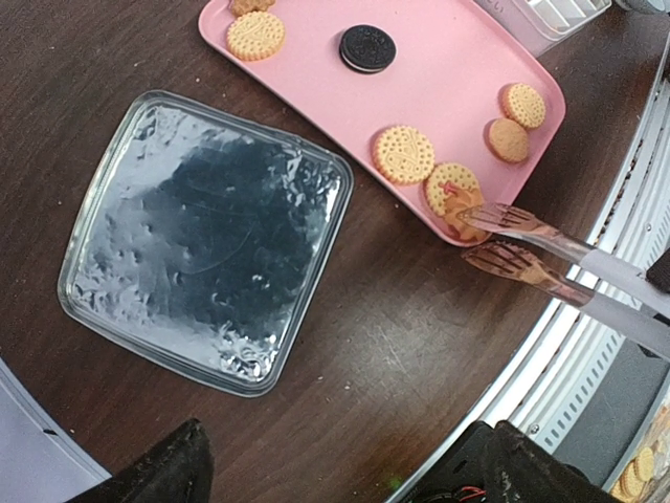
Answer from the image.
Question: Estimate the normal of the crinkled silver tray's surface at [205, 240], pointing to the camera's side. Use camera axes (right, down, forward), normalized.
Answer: x=0.15, y=-0.05, z=-0.99

